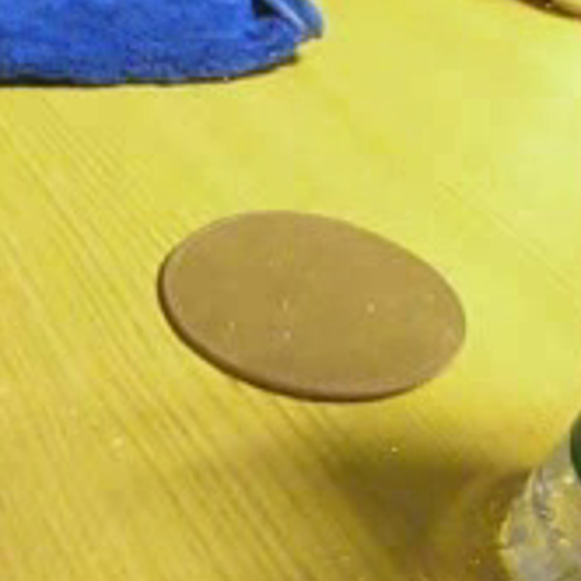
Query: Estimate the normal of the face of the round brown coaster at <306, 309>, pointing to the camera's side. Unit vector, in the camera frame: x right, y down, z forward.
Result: (0.29, -0.78, -0.55)
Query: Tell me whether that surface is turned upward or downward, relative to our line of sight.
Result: Up.
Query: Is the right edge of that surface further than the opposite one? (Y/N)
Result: Y
